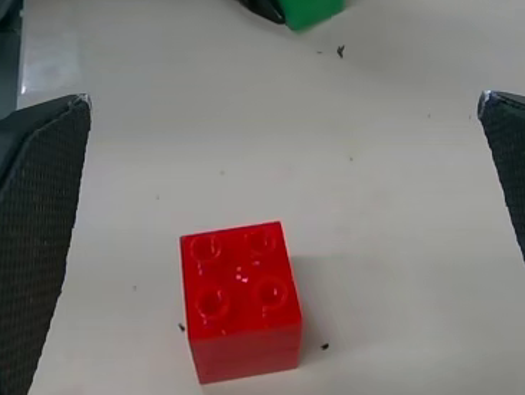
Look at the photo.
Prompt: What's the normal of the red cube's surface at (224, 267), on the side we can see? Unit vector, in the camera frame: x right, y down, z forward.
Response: [0.00, -0.43, -0.90]

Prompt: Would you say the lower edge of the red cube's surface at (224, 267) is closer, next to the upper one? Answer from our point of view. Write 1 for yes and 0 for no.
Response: 1

